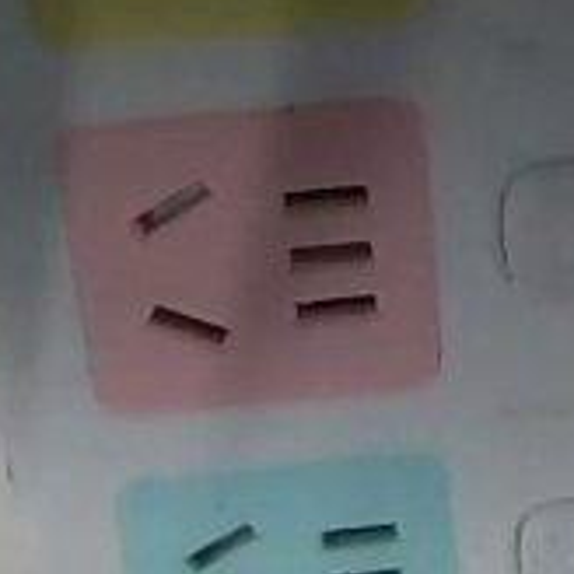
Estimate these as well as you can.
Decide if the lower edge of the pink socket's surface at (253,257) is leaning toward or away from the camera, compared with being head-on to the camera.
Away.

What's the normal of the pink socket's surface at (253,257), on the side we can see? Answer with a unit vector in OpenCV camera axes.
[-0.01, 0.62, -0.78]

